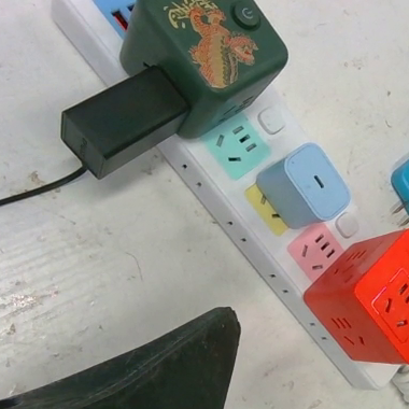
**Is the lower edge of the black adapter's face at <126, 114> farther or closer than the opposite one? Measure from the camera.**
closer

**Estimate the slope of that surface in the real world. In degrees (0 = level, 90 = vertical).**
4 degrees

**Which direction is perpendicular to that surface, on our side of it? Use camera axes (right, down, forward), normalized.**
[0.24, -0.25, -0.94]

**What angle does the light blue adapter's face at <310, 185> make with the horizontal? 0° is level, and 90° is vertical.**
6 degrees

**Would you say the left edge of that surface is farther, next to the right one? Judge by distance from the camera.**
no

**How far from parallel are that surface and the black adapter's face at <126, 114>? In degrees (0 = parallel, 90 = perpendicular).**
6 degrees

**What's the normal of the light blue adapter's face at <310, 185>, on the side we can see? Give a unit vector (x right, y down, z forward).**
[0.26, -0.16, -0.95]

